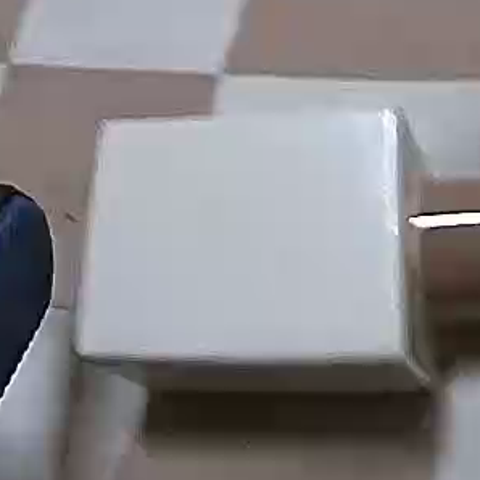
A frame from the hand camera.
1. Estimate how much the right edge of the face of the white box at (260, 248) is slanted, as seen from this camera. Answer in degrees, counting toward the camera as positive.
20
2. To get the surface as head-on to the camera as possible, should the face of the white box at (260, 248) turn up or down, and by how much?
turn it down by 19°
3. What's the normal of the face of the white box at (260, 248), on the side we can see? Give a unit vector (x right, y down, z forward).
x=-0.35, y=-0.31, z=-0.88
